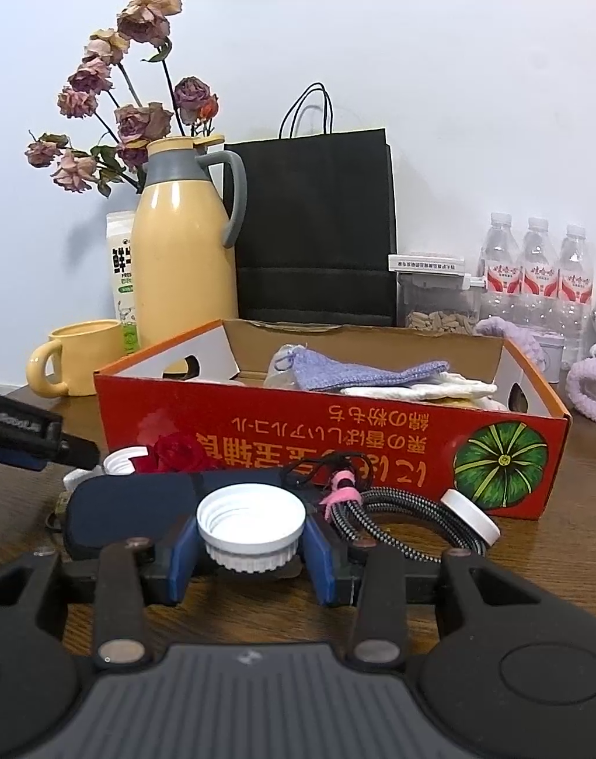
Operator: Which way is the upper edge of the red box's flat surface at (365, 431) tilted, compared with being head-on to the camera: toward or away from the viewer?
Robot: toward the viewer
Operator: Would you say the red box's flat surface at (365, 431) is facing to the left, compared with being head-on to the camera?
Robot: yes
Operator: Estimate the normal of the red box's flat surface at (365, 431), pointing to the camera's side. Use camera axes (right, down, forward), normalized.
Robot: x=-0.28, y=0.33, z=-0.90
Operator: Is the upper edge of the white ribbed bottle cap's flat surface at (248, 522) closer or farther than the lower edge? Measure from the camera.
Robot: farther
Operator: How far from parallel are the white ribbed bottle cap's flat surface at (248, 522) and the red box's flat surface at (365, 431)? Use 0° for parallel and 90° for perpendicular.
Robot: 90°
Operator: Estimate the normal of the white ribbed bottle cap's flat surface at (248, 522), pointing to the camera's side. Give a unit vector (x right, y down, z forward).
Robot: x=-0.03, y=-0.94, z=-0.33
